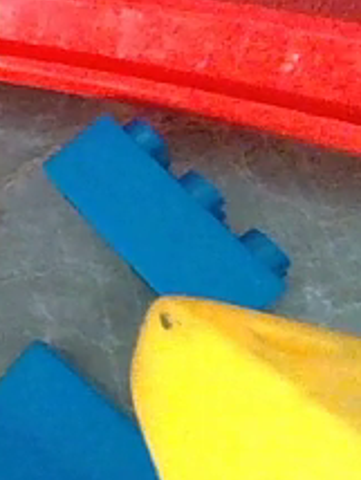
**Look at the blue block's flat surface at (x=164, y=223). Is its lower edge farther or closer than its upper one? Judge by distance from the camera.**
closer

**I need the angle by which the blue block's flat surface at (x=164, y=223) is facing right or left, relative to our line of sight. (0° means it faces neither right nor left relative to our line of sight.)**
4° left

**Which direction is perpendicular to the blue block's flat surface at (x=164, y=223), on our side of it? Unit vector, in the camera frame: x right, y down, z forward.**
(-0.05, -0.14, -0.99)

